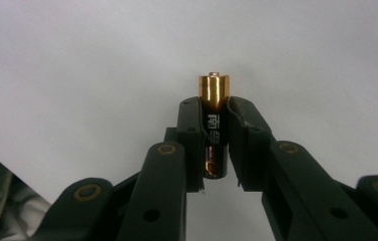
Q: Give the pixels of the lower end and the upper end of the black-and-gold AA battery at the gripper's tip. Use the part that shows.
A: (216, 178) and (215, 72)
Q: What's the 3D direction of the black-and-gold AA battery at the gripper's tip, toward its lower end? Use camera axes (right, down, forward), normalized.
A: (0.03, 0.97, 0.23)
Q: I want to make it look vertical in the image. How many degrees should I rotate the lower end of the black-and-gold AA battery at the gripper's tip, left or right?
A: 0°
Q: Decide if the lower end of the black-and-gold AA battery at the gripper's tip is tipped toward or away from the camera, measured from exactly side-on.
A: away
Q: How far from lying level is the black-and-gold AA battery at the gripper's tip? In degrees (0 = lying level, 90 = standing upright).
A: 5°
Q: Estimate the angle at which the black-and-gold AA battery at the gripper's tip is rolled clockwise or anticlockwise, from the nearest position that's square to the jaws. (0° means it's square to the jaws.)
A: anticlockwise by 2°
